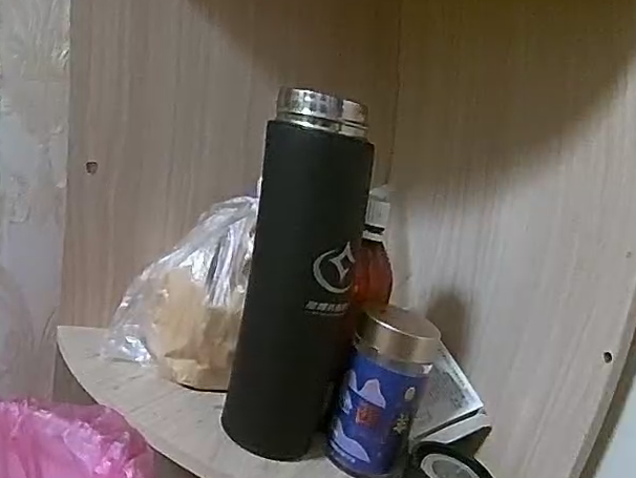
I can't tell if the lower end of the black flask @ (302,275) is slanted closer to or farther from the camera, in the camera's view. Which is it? Farther
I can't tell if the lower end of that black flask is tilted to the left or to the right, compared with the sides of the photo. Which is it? Left
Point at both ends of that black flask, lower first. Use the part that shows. (263,456) and (321,93)
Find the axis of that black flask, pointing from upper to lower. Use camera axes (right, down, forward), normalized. (-0.19, 0.96, 0.20)
